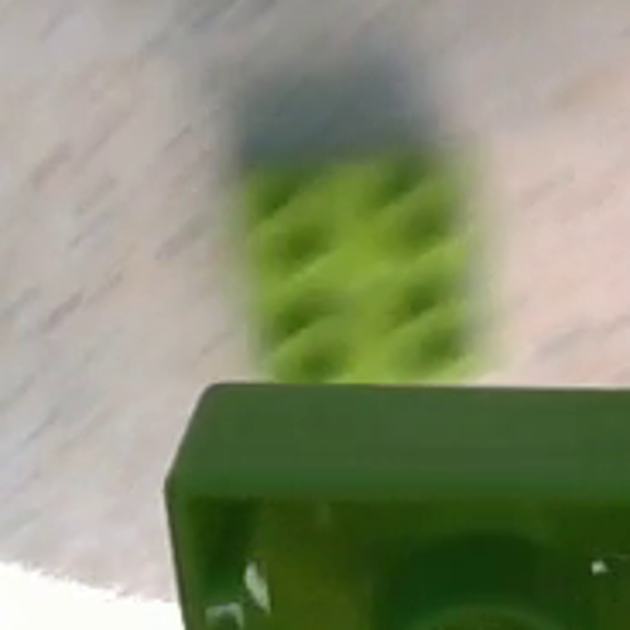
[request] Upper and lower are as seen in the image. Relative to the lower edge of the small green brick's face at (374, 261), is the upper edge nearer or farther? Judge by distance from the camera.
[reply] nearer
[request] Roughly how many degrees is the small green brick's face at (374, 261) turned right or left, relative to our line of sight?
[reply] right by 8°
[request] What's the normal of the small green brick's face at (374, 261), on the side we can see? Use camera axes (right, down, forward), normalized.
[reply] (0.09, 0.18, -0.98)
